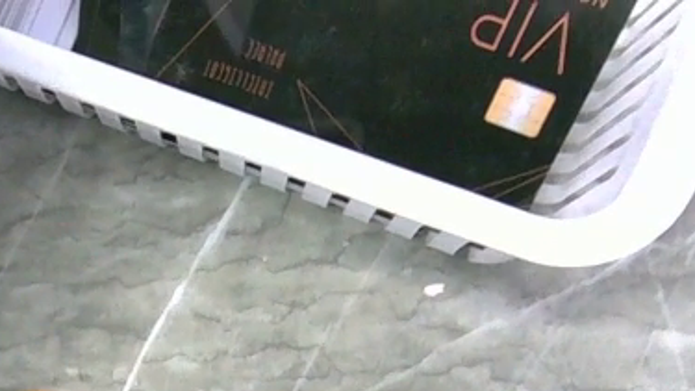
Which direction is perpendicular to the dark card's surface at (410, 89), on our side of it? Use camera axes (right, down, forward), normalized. [0.09, -0.03, -1.00]
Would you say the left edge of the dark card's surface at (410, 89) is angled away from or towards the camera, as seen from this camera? Towards.
